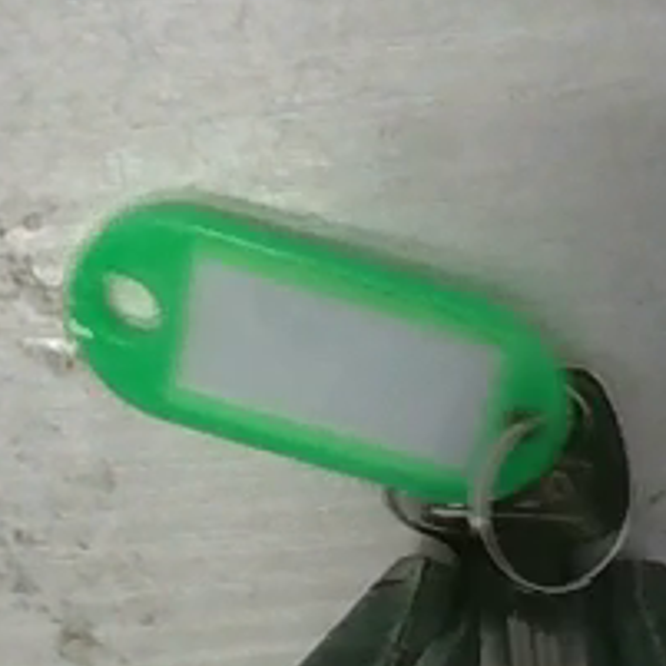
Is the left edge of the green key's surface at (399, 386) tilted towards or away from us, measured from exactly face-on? away from us
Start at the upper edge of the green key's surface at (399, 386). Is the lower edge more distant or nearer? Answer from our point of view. more distant
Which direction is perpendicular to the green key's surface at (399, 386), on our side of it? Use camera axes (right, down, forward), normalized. [-0.27, 0.36, -0.89]
